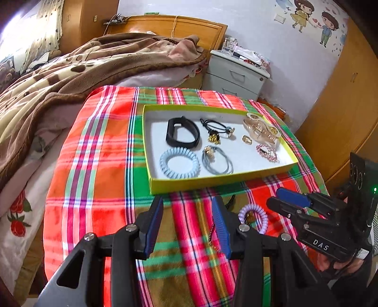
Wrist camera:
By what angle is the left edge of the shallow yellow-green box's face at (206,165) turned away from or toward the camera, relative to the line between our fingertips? 11° toward
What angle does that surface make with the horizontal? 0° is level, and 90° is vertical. 1°
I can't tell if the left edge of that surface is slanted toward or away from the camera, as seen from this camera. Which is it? toward
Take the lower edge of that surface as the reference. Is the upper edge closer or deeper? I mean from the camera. deeper
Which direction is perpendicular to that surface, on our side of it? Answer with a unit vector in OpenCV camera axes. (0.22, -0.65, -0.73)
